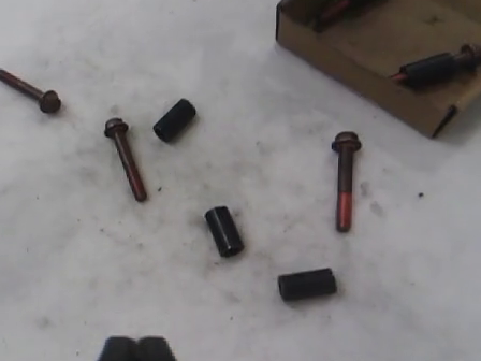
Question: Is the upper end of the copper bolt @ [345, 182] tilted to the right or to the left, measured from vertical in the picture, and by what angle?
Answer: Right by 2°

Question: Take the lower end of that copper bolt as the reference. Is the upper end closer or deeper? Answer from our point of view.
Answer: Deeper

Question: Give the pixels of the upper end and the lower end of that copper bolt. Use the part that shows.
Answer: [347, 131] and [343, 232]

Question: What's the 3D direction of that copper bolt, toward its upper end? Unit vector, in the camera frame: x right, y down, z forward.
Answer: [0.08, -0.91, 0.40]

